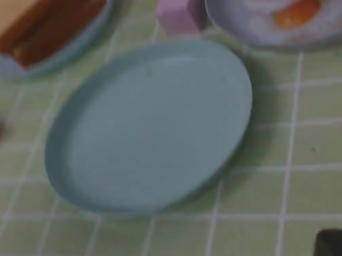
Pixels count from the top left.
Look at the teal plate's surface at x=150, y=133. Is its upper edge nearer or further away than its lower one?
further away

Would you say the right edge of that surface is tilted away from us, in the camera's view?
nope

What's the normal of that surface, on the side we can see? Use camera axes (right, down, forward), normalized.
[-0.41, -0.58, -0.70]

